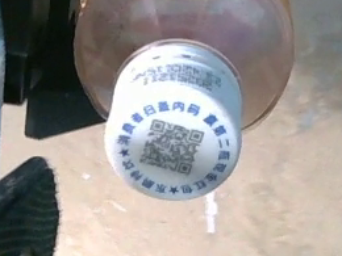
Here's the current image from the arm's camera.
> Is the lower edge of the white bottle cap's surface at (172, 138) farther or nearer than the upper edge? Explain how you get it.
Normal (right, down, forward): [-0.09, 0.54, -0.84]
Result: Farther
